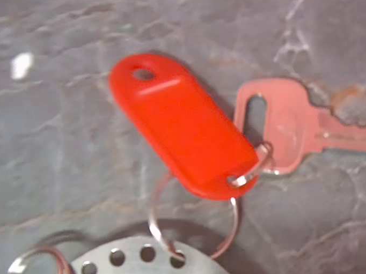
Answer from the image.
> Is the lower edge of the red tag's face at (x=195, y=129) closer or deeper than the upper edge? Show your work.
Normal (right, down, forward): (-0.17, -0.53, -0.83)
Result: closer
